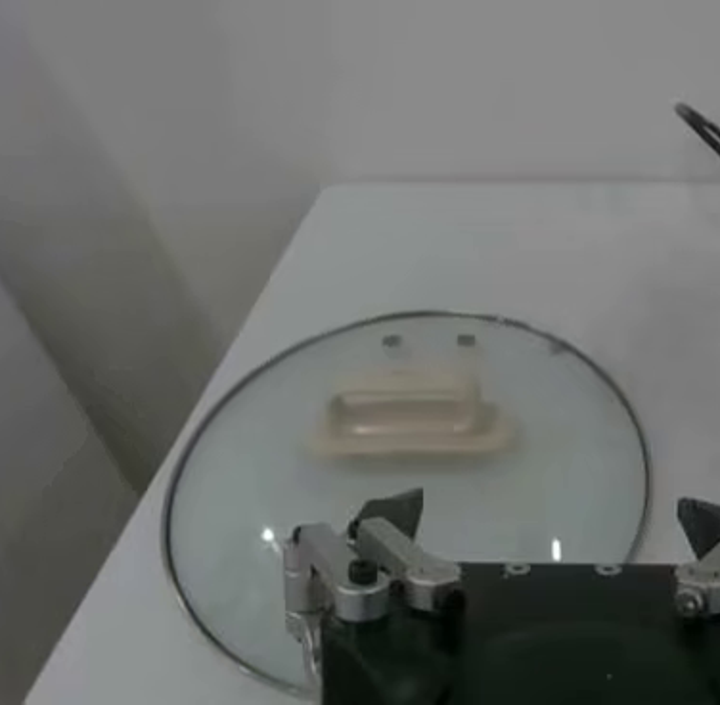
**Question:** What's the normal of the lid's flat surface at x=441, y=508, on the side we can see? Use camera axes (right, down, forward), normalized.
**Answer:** [-0.16, -0.74, -0.66]

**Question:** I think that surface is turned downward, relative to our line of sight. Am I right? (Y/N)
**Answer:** N

